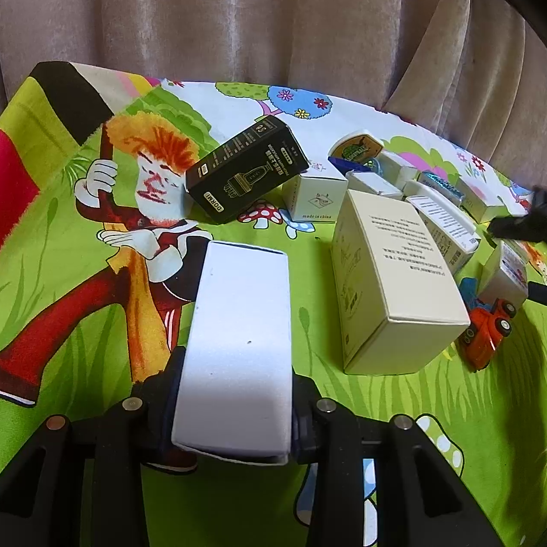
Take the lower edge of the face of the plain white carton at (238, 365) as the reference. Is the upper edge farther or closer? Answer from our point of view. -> farther
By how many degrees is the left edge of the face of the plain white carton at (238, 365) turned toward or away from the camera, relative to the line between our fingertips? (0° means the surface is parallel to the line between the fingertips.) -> 2 degrees toward the camera
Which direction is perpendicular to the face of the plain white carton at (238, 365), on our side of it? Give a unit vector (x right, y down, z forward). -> [0.18, -0.61, -0.77]
